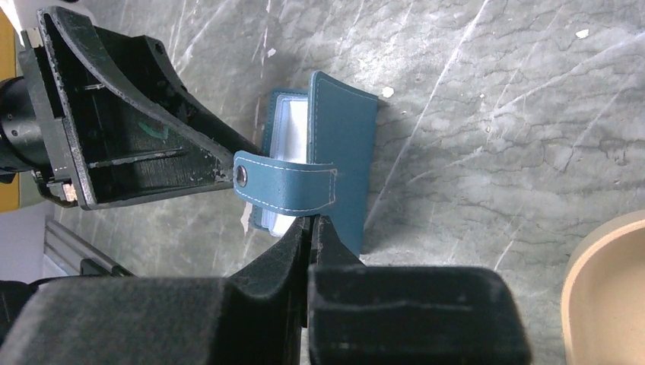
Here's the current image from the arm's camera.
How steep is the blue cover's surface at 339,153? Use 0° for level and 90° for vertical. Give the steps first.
Normal (right, down, forward): [0.84, 0.14, -0.53]
Up: [-0.59, 0.01, -0.80]
Result: 86 degrees.
